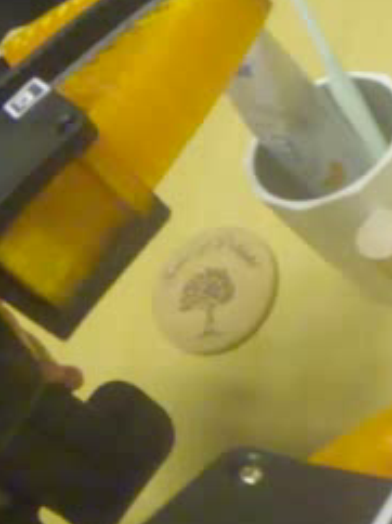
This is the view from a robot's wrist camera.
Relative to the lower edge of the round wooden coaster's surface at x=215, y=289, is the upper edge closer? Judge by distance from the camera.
no
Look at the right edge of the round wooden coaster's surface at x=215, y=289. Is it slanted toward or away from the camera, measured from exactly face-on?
toward the camera
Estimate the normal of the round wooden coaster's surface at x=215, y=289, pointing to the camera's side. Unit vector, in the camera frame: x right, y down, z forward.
x=-0.60, y=-0.48, z=-0.64
